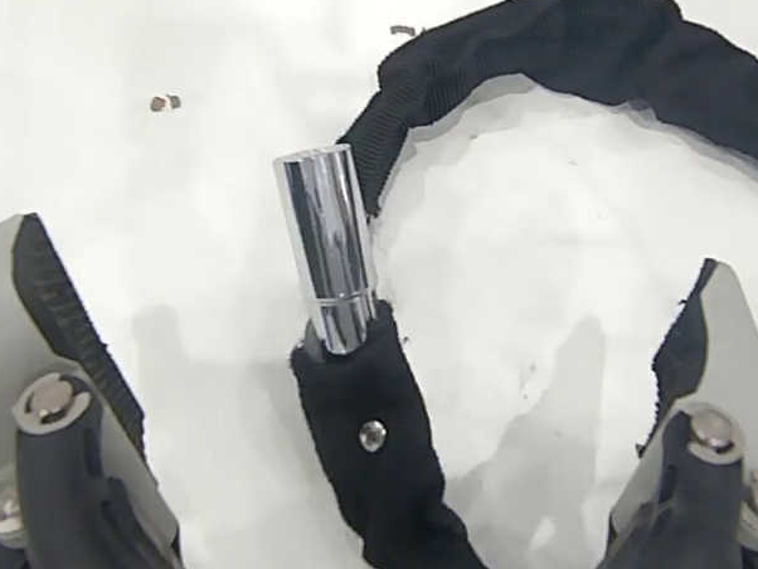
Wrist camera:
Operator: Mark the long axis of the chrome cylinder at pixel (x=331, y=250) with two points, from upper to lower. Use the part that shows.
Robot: (x=314, y=149) and (x=349, y=352)
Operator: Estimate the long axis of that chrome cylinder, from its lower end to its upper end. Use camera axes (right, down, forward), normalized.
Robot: [-0.16, -0.97, -0.20]
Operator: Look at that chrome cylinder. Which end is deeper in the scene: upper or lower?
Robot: The lower end
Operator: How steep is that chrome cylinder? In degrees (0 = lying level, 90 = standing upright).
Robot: 24°
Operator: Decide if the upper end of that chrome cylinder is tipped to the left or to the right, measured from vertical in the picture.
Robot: To the left
